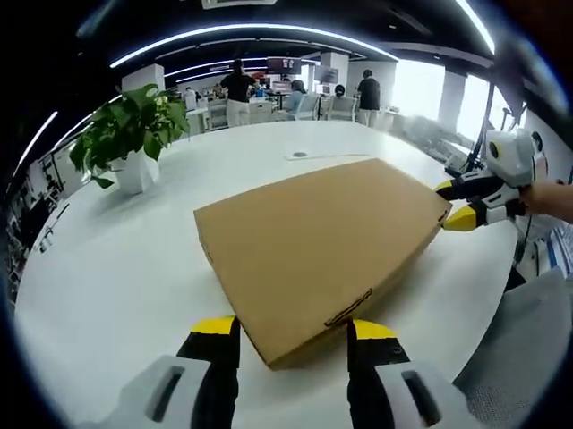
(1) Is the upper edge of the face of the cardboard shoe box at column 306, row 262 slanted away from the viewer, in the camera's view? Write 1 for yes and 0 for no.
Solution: 1
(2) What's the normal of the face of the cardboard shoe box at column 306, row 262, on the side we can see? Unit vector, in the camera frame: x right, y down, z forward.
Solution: x=0.02, y=-0.76, z=-0.65
